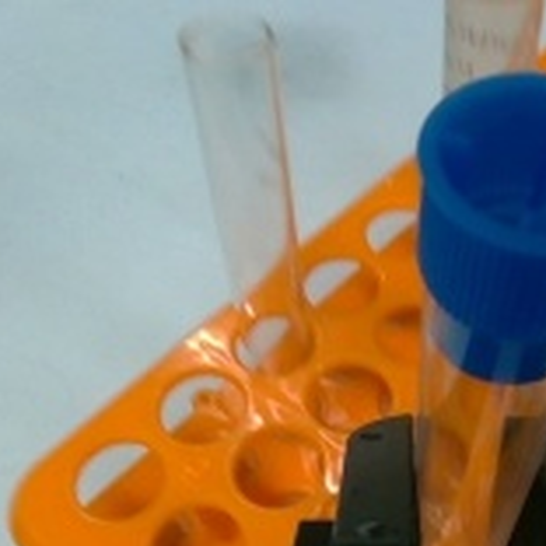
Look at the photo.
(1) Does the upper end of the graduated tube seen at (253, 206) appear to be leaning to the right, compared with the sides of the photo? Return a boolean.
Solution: False
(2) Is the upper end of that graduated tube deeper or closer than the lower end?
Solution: Closer.
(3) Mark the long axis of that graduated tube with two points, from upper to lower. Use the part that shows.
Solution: (225, 16) and (278, 373)
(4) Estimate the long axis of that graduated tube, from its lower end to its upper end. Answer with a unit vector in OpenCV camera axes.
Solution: [-0.09, -0.74, -0.67]
